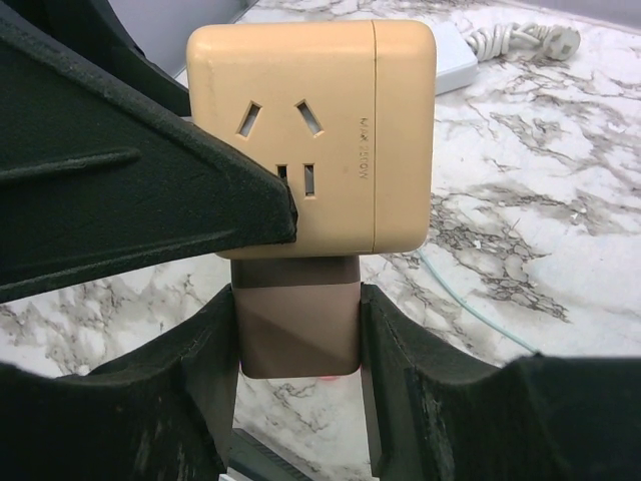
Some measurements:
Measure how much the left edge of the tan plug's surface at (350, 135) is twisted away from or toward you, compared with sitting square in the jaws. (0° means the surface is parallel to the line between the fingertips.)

0 deg.

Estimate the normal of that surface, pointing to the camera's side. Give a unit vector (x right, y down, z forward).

(-0.01, 0.27, -0.96)

